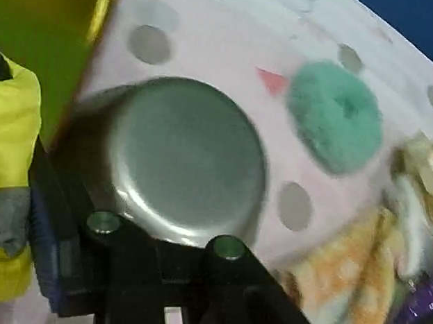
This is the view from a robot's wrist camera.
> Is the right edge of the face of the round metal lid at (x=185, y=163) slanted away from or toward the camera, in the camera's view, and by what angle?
27° away from the camera
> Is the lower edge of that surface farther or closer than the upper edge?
closer
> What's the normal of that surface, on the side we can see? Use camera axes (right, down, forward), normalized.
[0.48, -0.39, -0.79]
